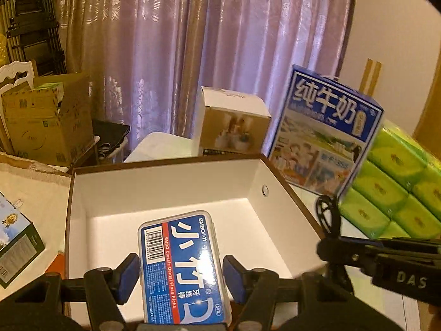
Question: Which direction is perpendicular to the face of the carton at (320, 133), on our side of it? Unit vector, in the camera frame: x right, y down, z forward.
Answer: (-0.29, 0.50, -0.82)

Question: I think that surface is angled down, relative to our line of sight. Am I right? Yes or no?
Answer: Yes.

